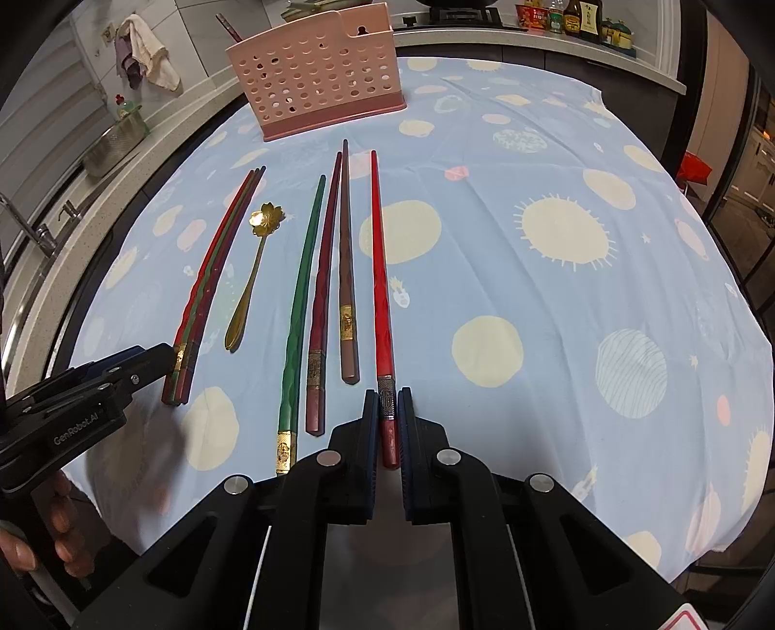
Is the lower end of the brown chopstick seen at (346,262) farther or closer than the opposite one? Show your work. Ends: lower (351,385); upper (345,140)
Axis, upper to lower (right, down, forward): x=0.11, y=0.84, z=-0.54
Result: closer
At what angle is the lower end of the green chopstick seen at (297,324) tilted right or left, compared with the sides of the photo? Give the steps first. Ends: lower (286,475); upper (324,175)
Result: 7 degrees left
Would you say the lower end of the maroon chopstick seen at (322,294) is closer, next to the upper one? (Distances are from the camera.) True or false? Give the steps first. Ends: lower (314,436); upper (340,152)
Axis, upper to lower (right, down, forward): x=0.05, y=0.84, z=-0.53
Result: true
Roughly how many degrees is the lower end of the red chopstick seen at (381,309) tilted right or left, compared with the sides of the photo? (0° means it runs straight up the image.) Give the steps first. Ends: lower (391,469); upper (373,150)
Result: 3 degrees right
